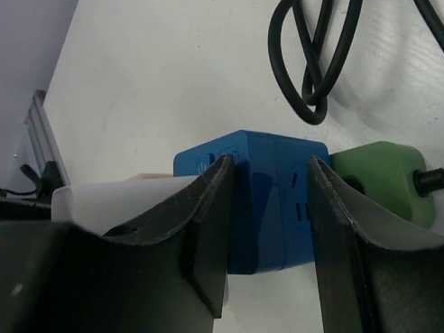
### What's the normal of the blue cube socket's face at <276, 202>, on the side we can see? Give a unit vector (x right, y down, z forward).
[0.59, -0.18, -0.79]

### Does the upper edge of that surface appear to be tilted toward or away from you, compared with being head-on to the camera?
Away from me

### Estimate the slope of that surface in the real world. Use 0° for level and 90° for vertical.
86 degrees

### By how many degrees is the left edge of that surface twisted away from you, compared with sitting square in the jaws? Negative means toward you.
-44

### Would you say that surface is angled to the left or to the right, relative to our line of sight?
To the right

